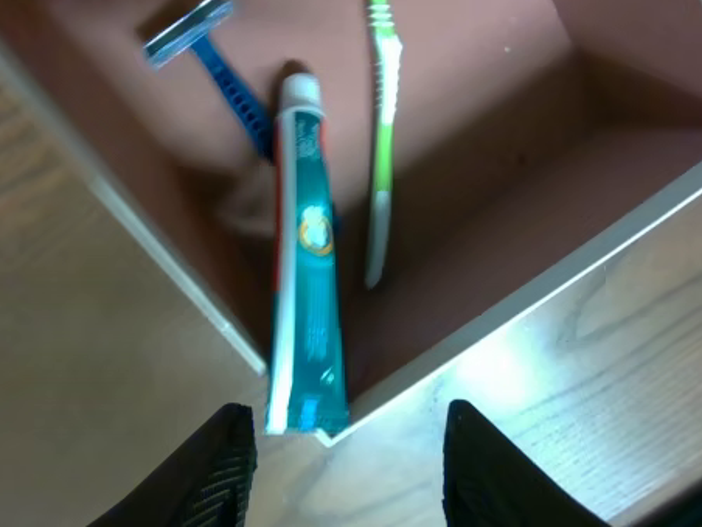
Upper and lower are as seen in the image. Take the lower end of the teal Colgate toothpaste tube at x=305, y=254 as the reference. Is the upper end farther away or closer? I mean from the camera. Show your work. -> Ends: upper x=299, y=73; lower x=311, y=435
Axis, lower to upper (right, down, forward): (-0.06, -0.95, 0.32)
Result: farther away
